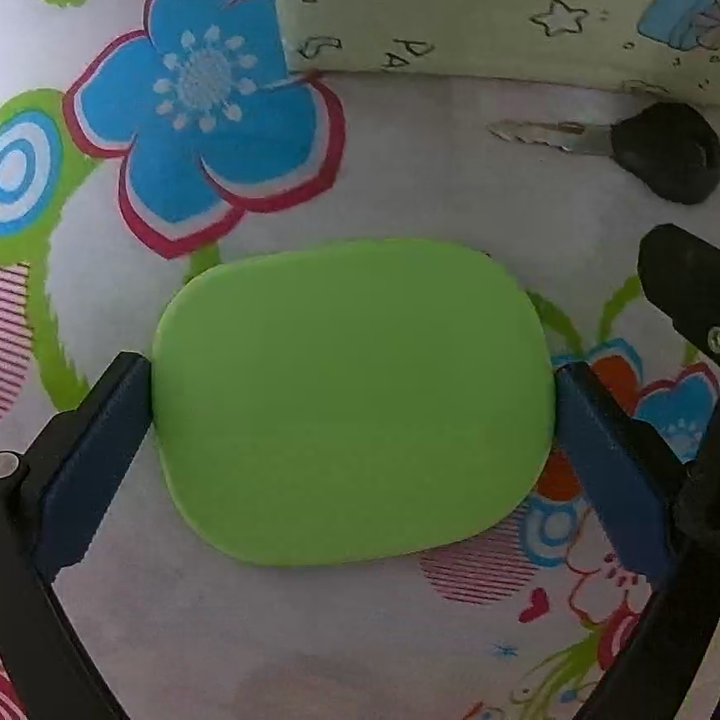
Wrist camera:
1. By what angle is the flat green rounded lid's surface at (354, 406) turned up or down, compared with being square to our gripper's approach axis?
Up by 30°.
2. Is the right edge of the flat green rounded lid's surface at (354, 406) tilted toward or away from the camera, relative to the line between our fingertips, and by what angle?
Toward the camera by 1°.
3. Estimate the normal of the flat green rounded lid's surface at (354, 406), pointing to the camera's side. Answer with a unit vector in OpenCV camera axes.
x=0.02, y=0.02, z=-1.00
